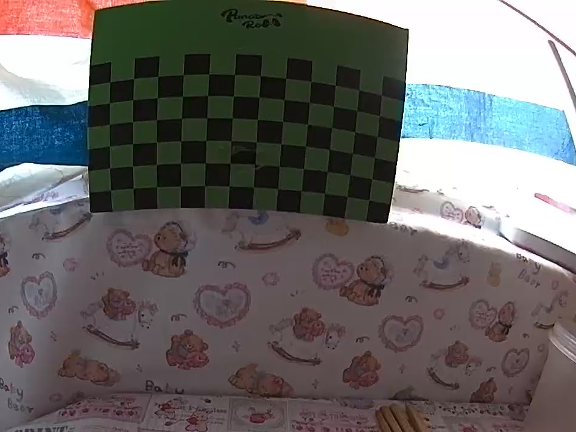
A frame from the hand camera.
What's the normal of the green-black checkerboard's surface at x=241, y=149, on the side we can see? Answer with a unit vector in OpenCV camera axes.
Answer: (0.14, 0.18, -0.97)
